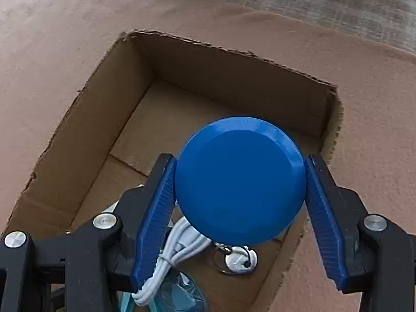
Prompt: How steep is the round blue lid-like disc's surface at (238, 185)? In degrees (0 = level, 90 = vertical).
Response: 18 deg.

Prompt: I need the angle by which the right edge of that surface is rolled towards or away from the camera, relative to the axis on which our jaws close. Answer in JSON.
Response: {"direction": "towards", "degrees": 2}

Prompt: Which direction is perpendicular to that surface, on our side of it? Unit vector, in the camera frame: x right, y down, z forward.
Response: x=-0.14, y=-0.01, z=-0.99

